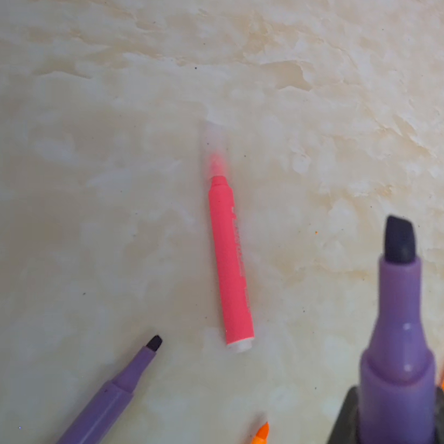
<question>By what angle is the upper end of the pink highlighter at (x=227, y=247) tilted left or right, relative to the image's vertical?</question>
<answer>8° left</answer>
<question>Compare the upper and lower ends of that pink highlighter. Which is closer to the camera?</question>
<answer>the lower end</answer>
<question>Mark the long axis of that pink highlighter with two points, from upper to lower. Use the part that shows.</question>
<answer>(x=213, y=145) and (x=242, y=351)</answer>
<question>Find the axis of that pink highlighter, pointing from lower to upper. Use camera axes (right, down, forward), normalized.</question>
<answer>(-0.13, -0.93, 0.35)</answer>
